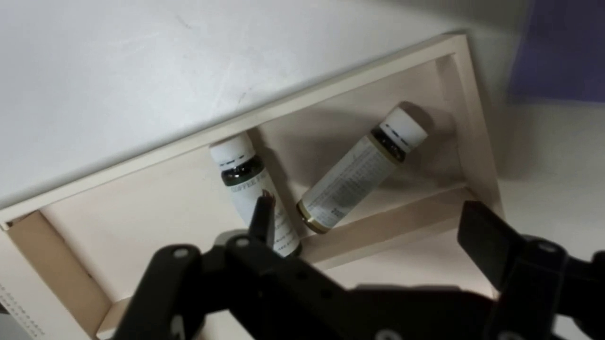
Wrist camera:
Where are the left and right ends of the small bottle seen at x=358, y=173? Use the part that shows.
x=306, y=225 and x=412, y=119

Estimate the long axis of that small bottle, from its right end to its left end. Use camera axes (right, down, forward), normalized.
(-0.65, 0.70, 0.30)

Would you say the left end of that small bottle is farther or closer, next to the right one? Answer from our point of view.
farther

